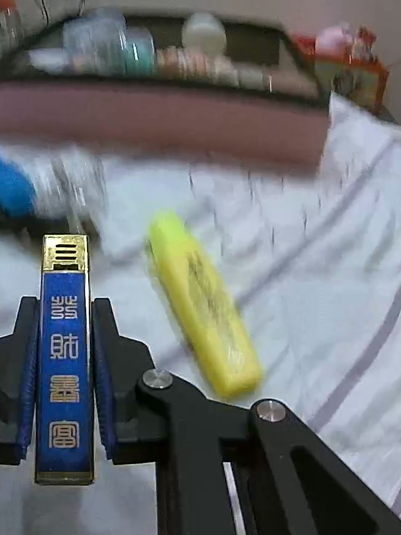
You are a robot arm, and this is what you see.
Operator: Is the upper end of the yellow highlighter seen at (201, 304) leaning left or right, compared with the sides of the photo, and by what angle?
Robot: 26° left
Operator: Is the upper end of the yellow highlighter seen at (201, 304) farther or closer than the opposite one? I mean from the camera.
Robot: farther
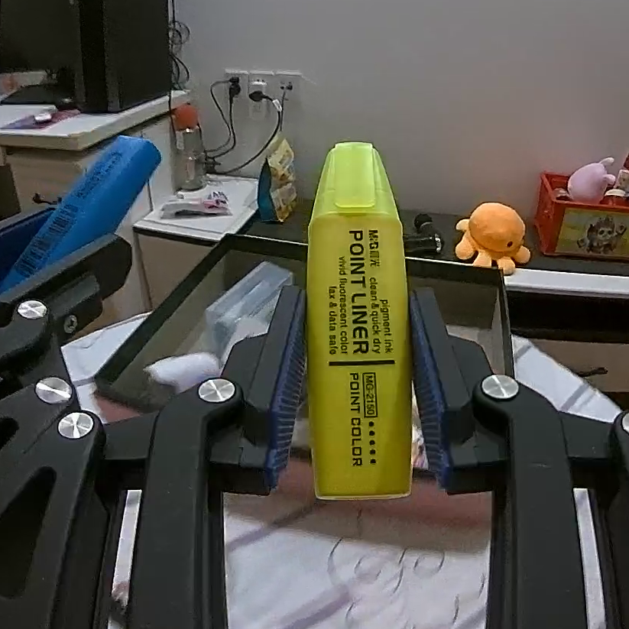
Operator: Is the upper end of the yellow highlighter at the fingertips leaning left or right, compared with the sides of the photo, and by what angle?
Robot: 1° left
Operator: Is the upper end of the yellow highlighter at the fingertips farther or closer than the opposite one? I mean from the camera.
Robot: farther
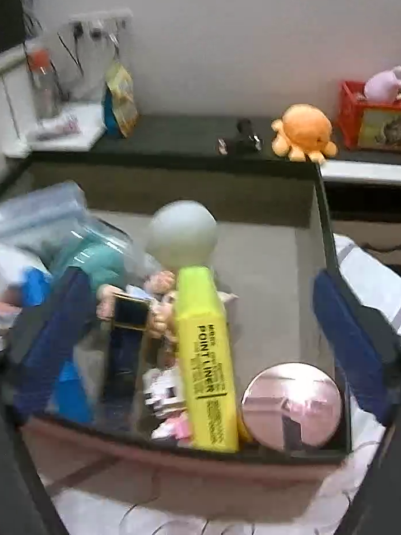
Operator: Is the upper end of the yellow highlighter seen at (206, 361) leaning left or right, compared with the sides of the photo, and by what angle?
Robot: 8° left
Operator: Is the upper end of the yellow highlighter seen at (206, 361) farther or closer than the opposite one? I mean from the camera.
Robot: farther
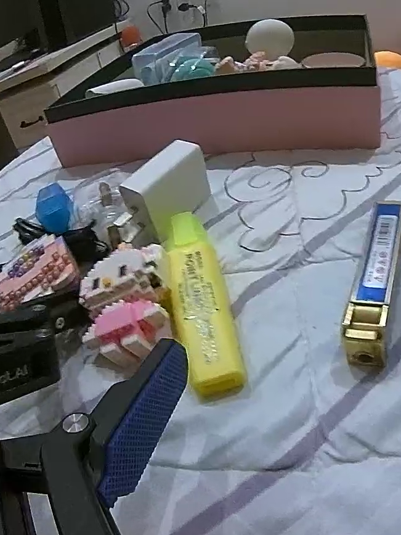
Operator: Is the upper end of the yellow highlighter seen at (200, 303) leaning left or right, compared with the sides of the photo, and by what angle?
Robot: 12° left
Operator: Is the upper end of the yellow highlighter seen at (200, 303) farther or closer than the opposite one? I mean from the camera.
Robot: farther
